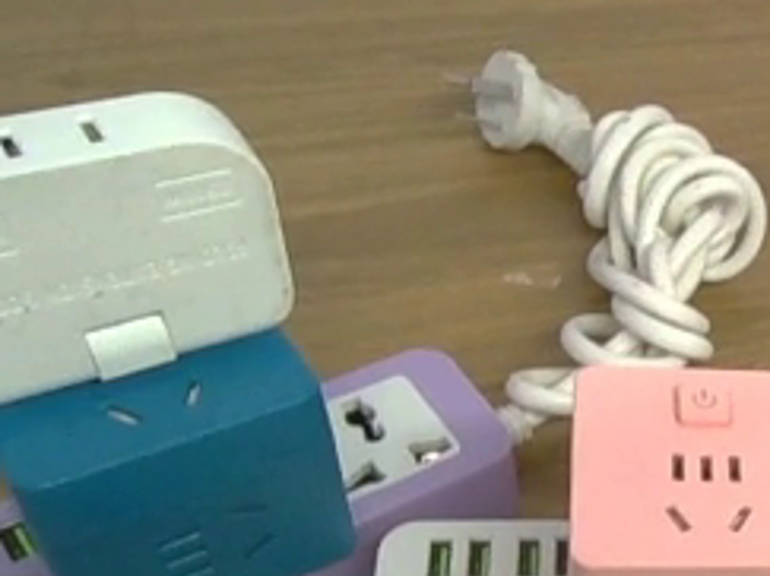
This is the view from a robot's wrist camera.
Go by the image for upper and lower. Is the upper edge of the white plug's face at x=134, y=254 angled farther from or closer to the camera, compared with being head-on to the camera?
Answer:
Closer to the camera
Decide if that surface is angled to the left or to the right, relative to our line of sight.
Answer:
To the right
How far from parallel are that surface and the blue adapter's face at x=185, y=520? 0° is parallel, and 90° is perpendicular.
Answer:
4°
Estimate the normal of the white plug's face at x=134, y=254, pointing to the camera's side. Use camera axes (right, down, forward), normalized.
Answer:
(0.38, 0.61, -0.70)
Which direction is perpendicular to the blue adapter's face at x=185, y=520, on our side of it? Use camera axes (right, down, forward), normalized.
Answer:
(0.42, 0.56, -0.71)
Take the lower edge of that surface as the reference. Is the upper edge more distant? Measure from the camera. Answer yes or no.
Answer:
No
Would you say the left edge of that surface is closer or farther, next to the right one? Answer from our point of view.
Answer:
Closer
